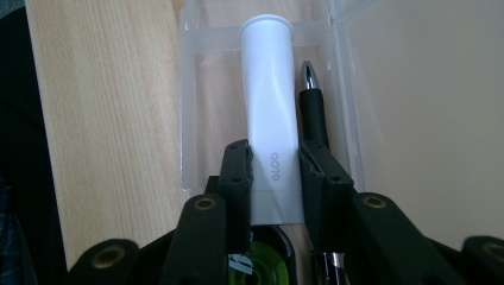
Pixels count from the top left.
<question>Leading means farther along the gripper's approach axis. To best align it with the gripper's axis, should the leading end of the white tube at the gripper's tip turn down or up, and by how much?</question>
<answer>turn it 63 degrees down</answer>
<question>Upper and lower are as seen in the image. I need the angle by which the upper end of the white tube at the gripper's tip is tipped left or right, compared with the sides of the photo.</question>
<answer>3 degrees left</answer>
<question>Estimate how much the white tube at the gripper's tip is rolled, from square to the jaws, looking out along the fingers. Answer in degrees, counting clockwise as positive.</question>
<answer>-3</answer>
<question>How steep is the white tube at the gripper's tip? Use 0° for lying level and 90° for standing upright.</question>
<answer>0 degrees</answer>
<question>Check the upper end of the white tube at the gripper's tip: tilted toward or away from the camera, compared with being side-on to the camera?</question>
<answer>away</answer>
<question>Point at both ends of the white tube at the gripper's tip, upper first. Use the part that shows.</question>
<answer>[266, 14] and [277, 223]</answer>
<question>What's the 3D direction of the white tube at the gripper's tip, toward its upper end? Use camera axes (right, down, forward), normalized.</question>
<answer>x=-0.04, y=-0.98, z=0.18</answer>
